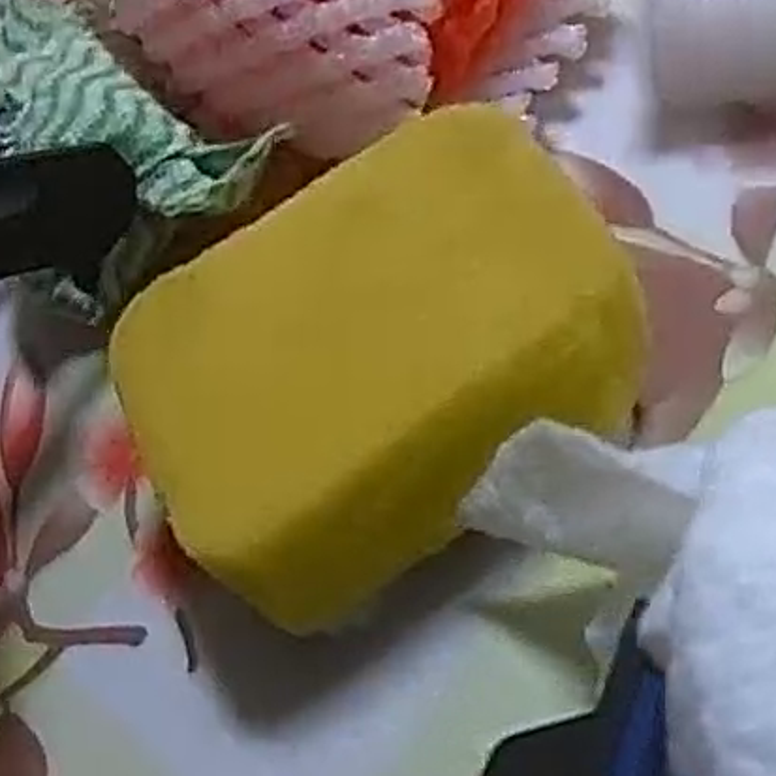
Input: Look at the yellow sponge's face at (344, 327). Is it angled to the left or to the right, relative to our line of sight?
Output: Left.
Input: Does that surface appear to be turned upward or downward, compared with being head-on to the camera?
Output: Up.
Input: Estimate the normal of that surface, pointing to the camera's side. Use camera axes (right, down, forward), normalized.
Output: [-0.36, -0.53, -0.77]
